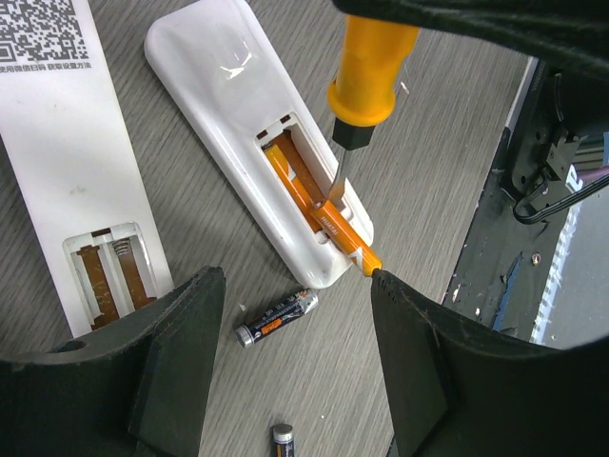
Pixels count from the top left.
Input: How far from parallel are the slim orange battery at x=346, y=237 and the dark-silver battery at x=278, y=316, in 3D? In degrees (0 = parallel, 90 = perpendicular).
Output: 67°
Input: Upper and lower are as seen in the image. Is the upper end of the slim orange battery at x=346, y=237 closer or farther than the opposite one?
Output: Closer
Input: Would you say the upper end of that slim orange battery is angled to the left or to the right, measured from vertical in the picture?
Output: Left
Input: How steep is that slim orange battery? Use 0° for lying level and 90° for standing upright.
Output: 4°
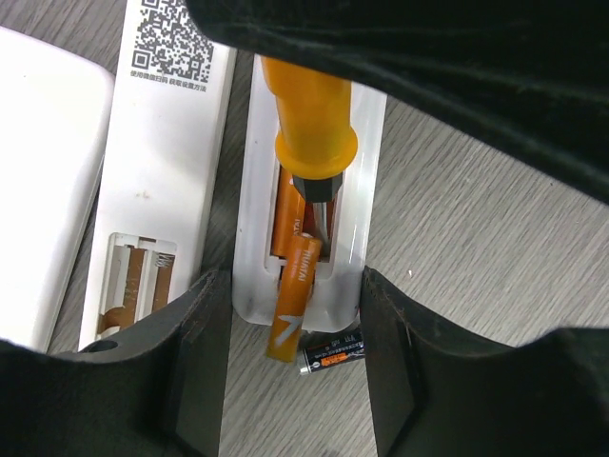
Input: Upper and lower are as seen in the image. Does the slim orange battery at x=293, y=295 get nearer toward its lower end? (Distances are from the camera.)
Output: No
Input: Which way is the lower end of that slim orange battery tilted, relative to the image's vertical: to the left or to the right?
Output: Left
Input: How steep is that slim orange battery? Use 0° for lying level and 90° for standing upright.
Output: 2°
